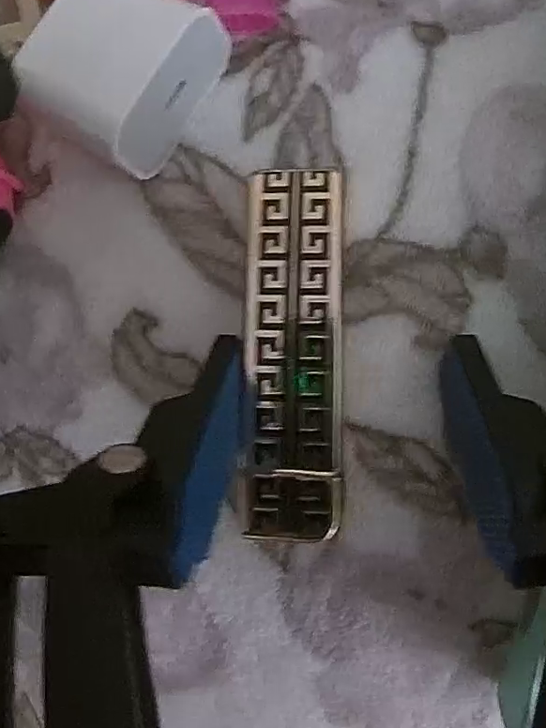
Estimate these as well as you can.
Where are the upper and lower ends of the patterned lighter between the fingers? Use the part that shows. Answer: column 297, row 167 and column 297, row 542
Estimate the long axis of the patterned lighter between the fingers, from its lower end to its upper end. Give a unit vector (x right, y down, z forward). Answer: x=0.01, y=-1.00, z=0.03
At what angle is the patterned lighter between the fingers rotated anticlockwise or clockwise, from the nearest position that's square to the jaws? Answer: 1° anticlockwise.
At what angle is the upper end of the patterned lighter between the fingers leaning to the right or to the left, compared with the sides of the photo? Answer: 0°.
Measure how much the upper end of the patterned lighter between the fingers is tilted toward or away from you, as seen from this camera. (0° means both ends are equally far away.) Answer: 3° away.
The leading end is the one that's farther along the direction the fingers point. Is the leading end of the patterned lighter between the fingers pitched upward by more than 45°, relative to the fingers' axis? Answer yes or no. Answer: Yes.
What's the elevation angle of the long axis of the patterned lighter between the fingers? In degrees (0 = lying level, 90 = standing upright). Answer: 2°.
